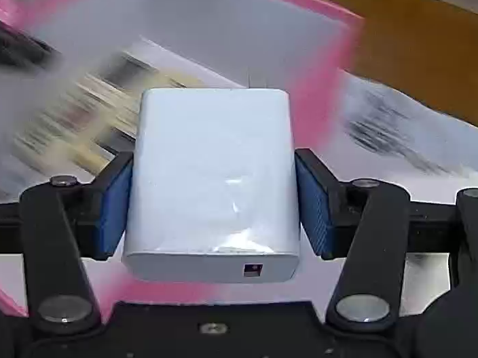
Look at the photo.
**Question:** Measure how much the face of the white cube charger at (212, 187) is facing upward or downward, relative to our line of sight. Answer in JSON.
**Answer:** {"direction": "up", "degrees": 27}

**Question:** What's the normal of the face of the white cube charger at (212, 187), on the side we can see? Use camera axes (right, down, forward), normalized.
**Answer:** (0.04, -0.46, -0.89)

